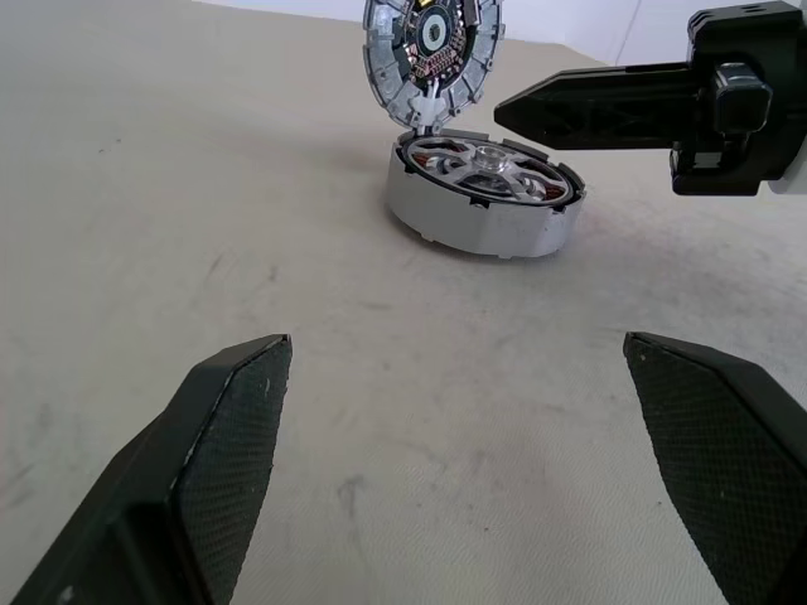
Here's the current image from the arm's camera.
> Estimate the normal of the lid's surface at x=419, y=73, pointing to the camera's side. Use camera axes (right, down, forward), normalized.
[0.51, 0.37, -0.78]
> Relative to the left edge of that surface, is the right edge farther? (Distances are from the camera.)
yes
